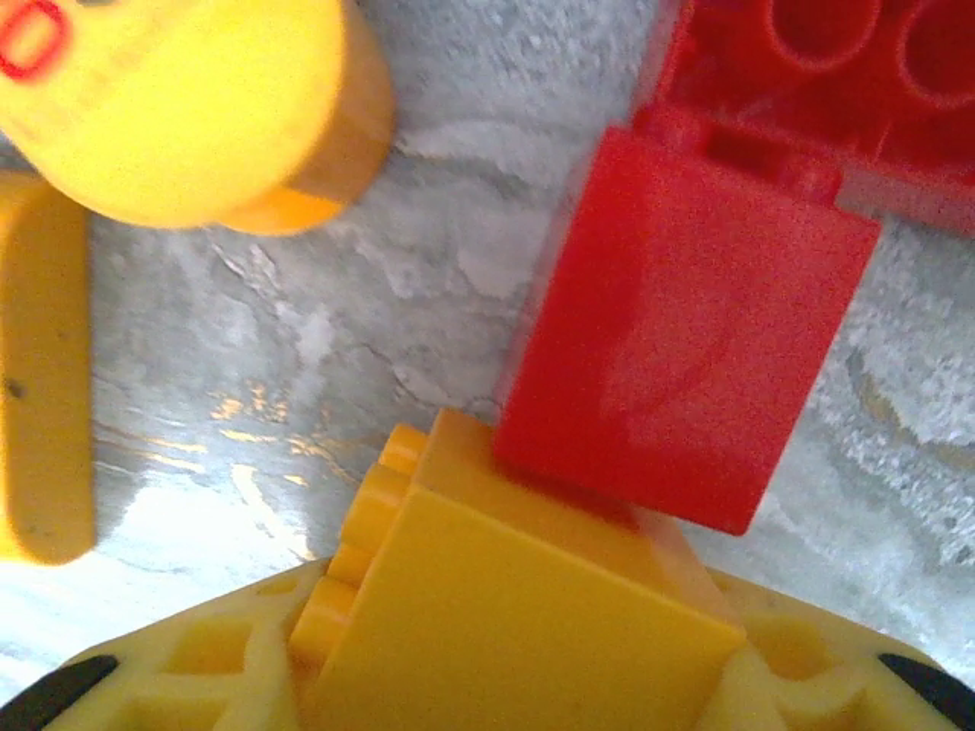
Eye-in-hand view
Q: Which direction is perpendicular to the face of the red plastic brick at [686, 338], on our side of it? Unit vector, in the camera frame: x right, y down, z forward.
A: [-0.03, 0.18, -0.98]
